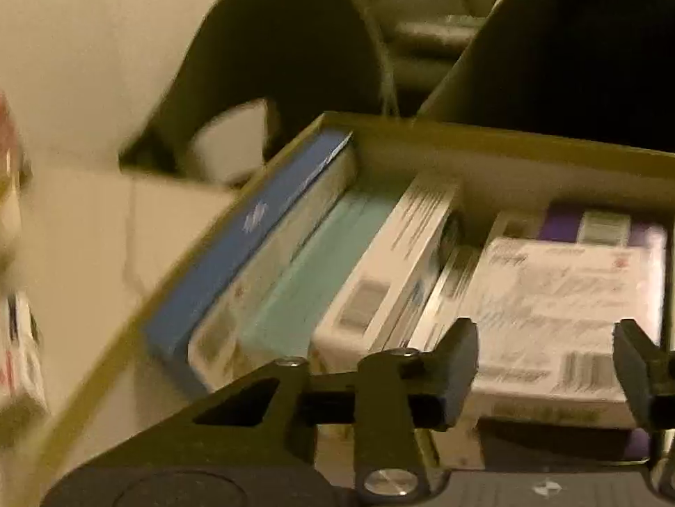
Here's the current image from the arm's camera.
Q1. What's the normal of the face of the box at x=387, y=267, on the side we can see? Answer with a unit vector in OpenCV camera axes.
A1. x=-0.20, y=-0.72, z=-0.66

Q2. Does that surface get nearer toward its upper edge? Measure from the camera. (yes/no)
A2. No

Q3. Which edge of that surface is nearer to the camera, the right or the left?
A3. The right edge

